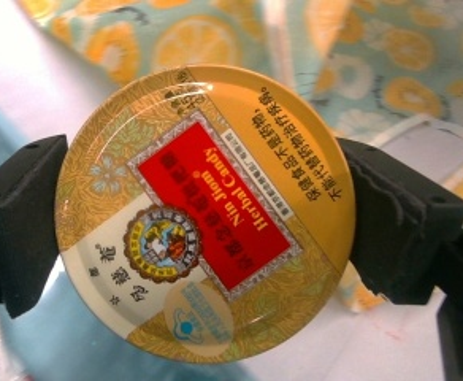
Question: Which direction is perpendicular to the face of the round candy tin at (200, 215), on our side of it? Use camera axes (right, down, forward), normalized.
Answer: x=0.15, y=0.00, z=-0.99

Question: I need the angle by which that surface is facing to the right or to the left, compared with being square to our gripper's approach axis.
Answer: 1 degree to the left

